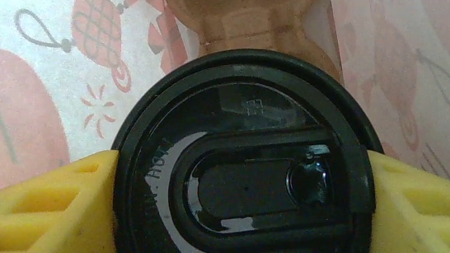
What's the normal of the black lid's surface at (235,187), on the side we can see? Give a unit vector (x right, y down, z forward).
(-0.15, -0.26, -0.95)
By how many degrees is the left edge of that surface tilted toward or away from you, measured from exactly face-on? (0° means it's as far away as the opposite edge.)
7° away
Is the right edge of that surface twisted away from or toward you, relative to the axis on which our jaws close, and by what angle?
7° toward
